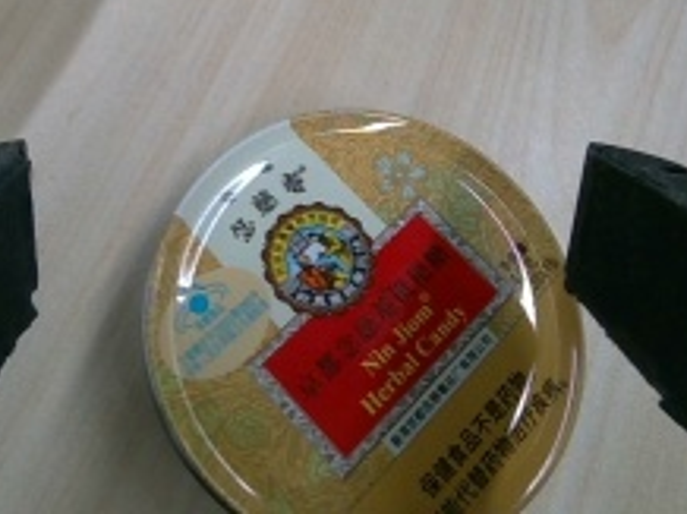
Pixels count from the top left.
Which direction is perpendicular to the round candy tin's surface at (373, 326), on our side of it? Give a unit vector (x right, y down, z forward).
x=0.21, y=-0.21, z=-0.95

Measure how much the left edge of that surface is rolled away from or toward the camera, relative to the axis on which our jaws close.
toward by 4°

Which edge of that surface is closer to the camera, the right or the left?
left

